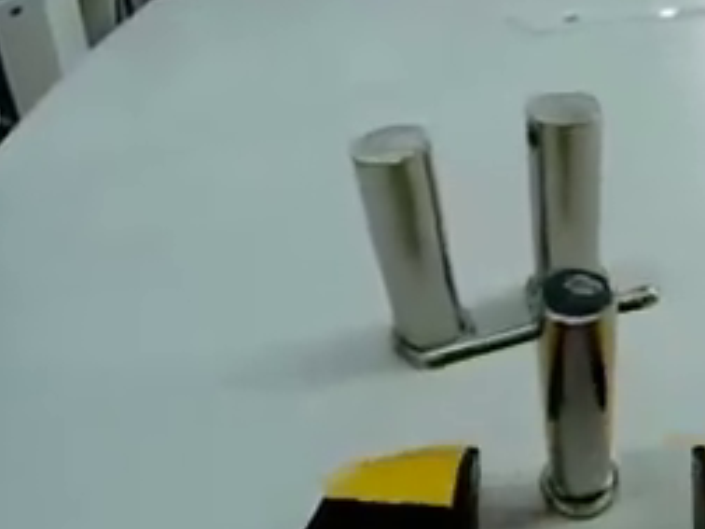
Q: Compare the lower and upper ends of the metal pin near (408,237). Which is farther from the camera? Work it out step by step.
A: Ends: lower (434,347); upper (386,127)
Axis, upper to lower (right, down, forward): [0.23, 0.79, 0.57]
Result: lower
